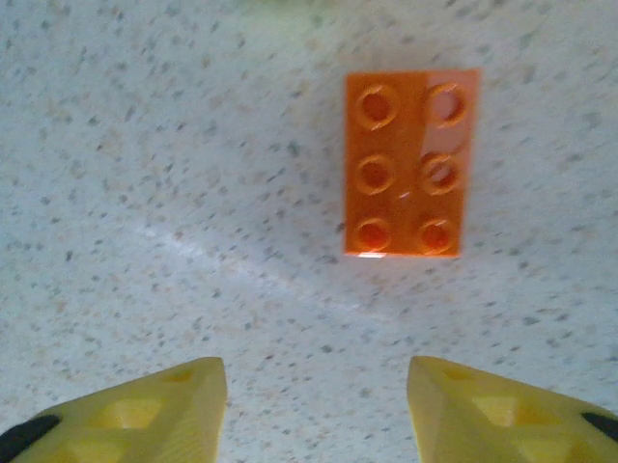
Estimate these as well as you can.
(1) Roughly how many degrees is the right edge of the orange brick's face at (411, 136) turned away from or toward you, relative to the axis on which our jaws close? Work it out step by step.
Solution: Normal (right, down, forward): (-0.13, 0.37, -0.92)
Line between the fingertips: (1.00, -0.01, -0.01)
Result: toward by 7 deg
